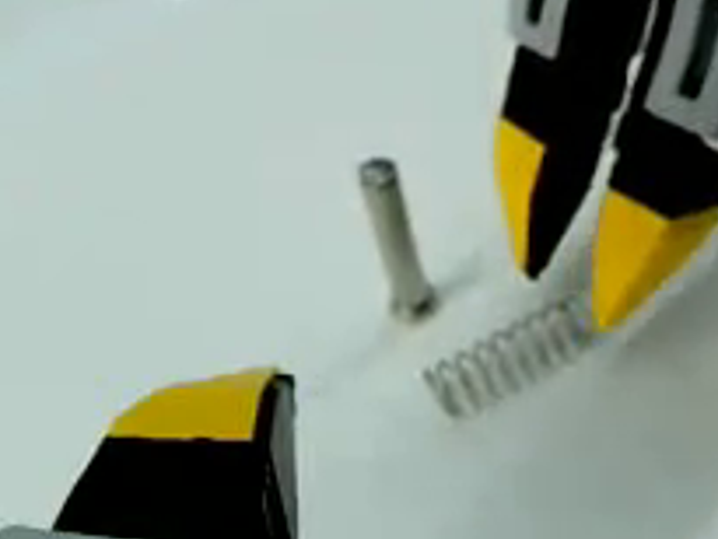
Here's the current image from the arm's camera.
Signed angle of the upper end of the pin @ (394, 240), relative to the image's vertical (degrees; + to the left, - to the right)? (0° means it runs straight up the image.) 16
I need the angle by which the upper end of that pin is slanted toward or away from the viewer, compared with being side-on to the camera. Toward the viewer by 43 degrees
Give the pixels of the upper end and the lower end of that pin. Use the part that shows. (372, 158) and (419, 320)
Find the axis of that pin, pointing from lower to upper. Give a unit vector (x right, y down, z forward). x=-0.22, y=-0.68, z=-0.69
